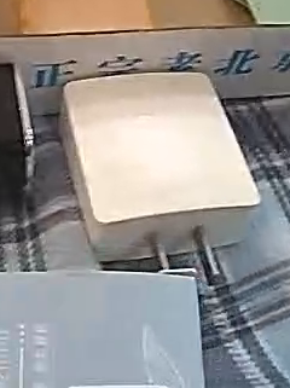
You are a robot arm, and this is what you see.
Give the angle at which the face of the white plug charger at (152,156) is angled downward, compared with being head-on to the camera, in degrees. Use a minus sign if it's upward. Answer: -37
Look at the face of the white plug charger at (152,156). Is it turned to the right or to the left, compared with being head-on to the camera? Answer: Right.
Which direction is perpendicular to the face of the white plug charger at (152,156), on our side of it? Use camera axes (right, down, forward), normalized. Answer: [0.18, -0.55, -0.81]
